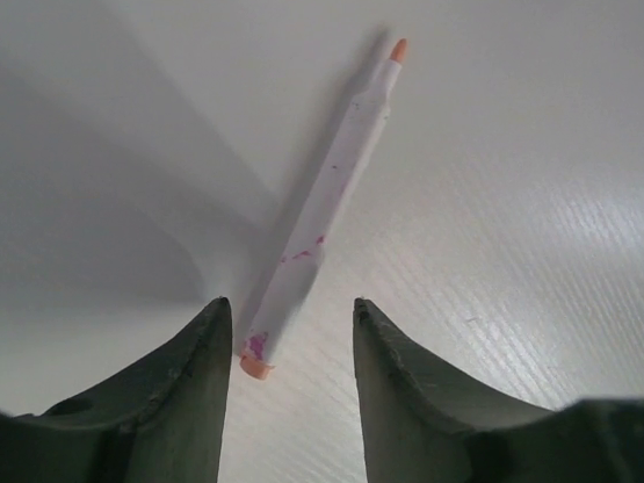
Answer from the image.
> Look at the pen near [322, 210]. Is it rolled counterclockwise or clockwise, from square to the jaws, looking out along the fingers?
clockwise
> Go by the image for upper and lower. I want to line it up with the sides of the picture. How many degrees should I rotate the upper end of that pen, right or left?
turn it 25 degrees left
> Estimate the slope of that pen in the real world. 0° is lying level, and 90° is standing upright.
0 degrees
